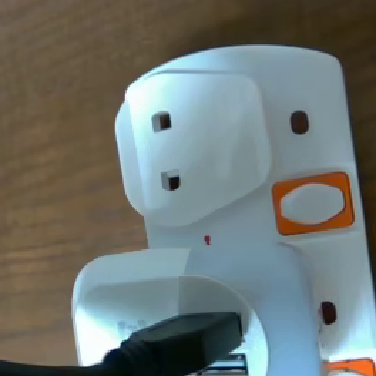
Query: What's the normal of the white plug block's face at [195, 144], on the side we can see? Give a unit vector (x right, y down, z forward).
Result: (-0.35, -0.03, -0.94)
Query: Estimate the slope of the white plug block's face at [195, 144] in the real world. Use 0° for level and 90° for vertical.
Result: 0°
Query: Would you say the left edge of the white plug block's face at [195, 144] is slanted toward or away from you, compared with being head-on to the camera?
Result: Away
